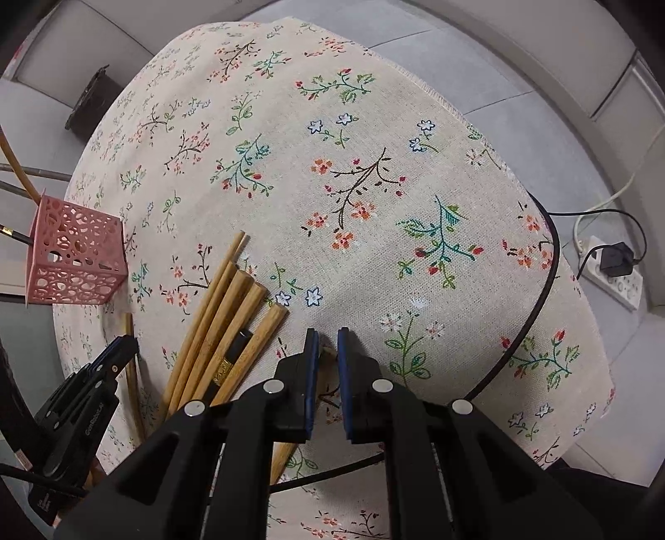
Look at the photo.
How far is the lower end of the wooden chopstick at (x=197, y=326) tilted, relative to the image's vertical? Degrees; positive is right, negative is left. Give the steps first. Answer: Ends: lower (x=158, y=422); upper (x=247, y=234)
Result: -25
